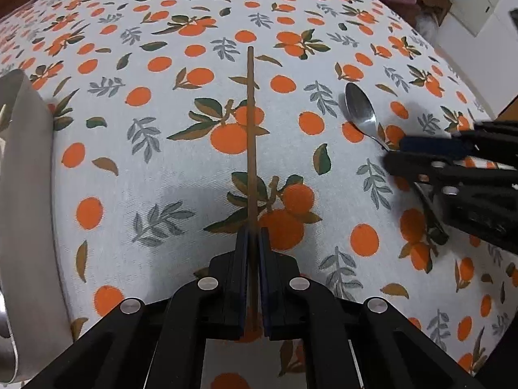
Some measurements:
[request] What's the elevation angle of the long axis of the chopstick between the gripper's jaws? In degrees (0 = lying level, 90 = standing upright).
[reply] 4 deg.
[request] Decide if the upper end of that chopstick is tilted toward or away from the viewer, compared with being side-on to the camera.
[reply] Away from the viewer.
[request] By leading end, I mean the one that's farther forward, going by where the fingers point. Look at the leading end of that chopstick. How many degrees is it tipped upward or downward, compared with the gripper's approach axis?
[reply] 45 deg upward.
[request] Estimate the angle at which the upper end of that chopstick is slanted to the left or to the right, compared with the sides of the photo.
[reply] 1 deg to the left.
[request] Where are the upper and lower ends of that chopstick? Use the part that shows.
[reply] <249, 46> and <255, 330>
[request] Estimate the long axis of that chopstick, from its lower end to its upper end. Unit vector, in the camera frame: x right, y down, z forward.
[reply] (-0.03, -0.91, 0.42)
